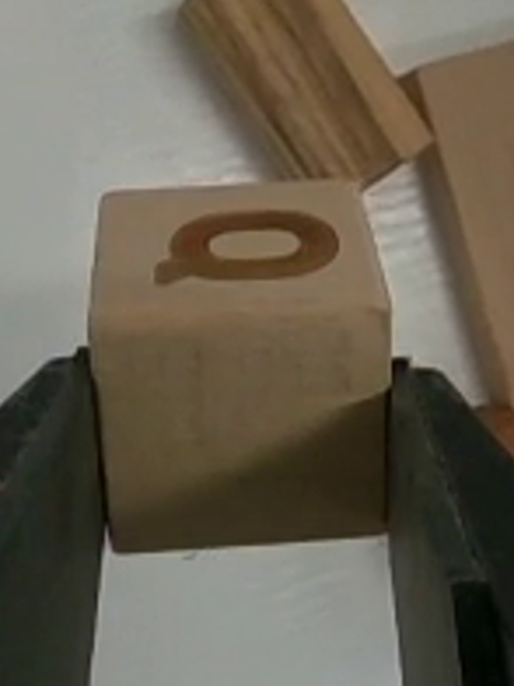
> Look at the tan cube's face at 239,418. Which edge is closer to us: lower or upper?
The upper edge.
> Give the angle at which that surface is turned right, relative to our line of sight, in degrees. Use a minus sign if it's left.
2
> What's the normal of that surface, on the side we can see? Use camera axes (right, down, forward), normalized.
[0.04, 0.51, -0.86]
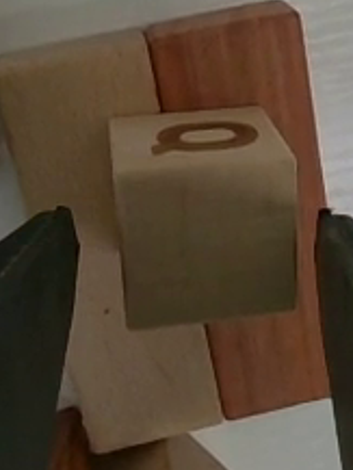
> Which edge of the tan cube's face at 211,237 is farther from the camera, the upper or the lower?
The lower edge.
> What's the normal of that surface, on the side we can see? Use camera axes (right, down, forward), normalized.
[0.10, 0.41, -0.91]
